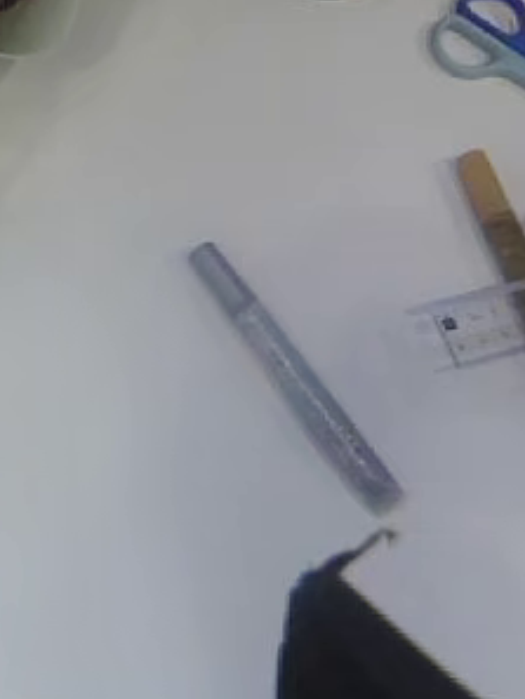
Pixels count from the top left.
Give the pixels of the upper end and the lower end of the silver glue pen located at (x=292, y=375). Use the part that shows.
(x=199, y=246) and (x=389, y=509)
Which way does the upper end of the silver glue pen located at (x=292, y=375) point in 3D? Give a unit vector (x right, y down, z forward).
(-0.56, -0.81, 0.18)
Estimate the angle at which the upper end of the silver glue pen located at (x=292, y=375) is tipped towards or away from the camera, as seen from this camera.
Away from the camera by 9 degrees.
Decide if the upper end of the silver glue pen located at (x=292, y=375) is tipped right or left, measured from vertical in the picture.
Left.
